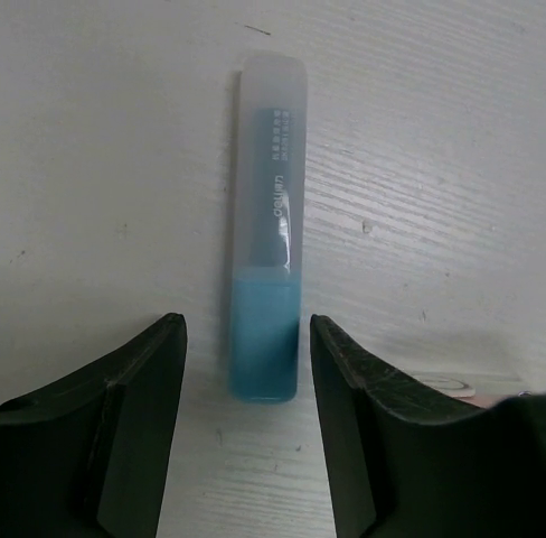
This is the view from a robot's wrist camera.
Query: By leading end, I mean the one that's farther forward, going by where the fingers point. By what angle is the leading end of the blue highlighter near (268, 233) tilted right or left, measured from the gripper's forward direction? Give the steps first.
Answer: Ends: upper (275, 53); lower (262, 402)
Axis, lower to upper (right, down, forward): [0.04, -0.98, 0.18]
Fingers: [-0.02, -0.77, 0.64]
Result: 3 degrees right
